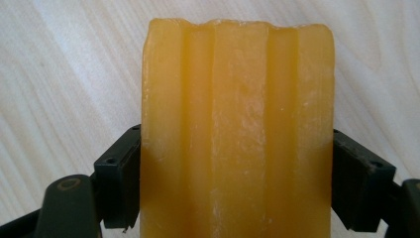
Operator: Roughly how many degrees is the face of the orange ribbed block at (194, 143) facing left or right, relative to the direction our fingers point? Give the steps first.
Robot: Normal (right, down, forward): [0.01, 0.00, -1.00]
Fingers: [-0.01, -0.30, 0.96]
Result: 0 degrees.
